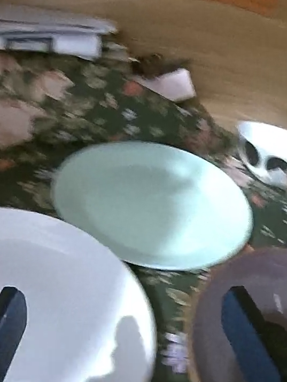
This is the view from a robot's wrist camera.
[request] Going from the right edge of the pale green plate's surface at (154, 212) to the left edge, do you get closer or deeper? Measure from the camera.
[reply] closer
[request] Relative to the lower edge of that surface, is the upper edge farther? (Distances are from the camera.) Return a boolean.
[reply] true
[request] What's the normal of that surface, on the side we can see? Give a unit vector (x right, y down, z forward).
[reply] x=0.17, y=-0.80, z=-0.58
